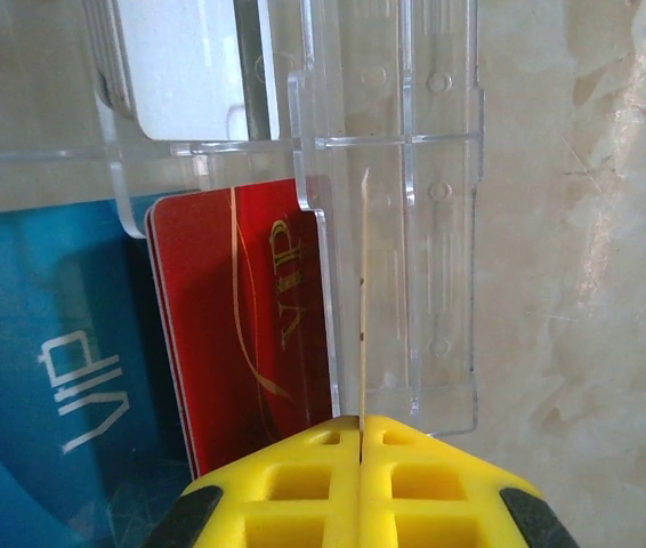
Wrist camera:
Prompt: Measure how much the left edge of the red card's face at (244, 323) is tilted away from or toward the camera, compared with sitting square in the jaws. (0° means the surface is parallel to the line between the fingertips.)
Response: Toward by 60°

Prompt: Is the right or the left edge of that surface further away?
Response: Right

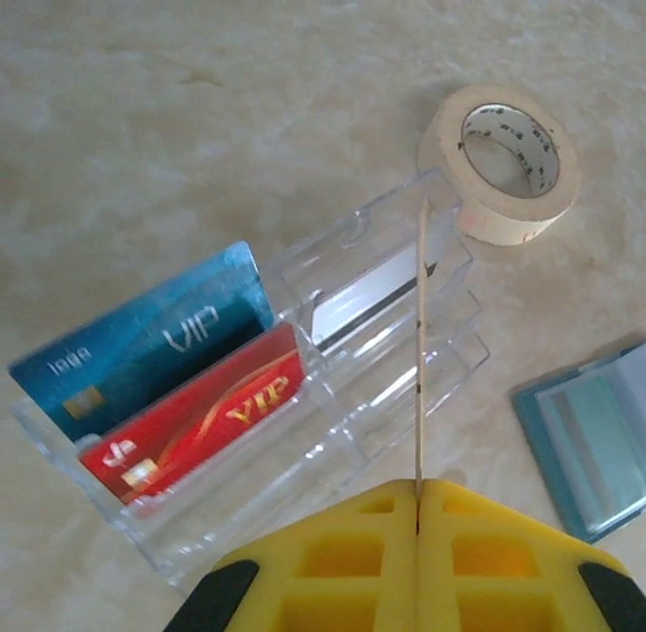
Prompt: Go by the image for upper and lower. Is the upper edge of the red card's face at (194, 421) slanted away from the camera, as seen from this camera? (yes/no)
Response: No

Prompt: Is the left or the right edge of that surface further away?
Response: Right

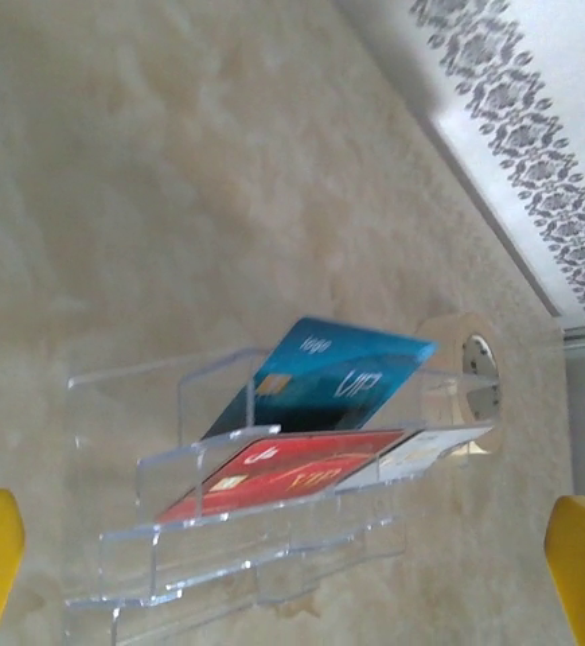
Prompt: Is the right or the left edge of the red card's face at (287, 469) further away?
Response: Right

